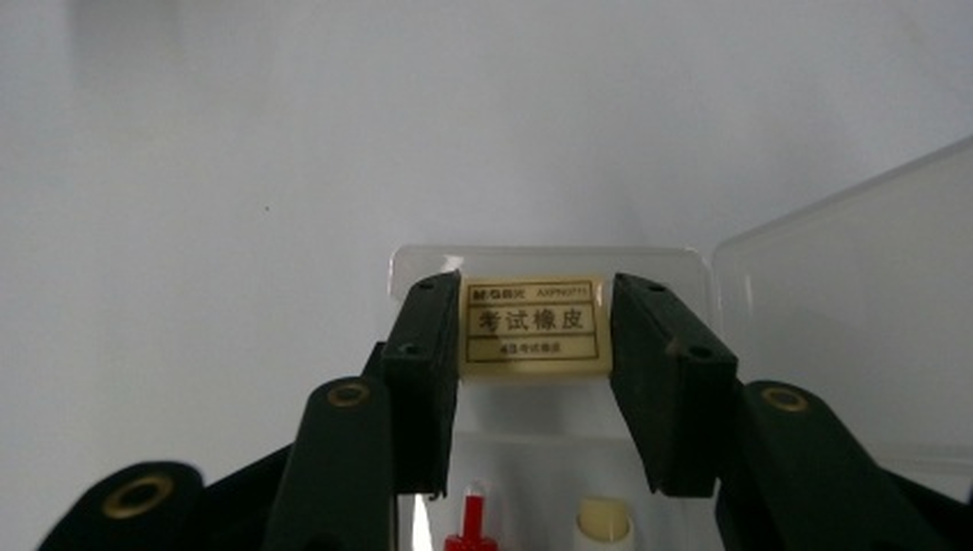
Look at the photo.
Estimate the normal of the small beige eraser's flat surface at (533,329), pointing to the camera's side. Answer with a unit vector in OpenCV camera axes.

(-0.09, -0.35, -0.93)

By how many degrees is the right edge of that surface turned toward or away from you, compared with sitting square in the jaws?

5 degrees toward.

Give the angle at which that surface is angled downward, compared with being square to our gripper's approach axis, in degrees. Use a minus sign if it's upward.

-38

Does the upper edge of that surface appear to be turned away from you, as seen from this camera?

Yes.

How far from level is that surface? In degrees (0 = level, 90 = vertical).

2 degrees.

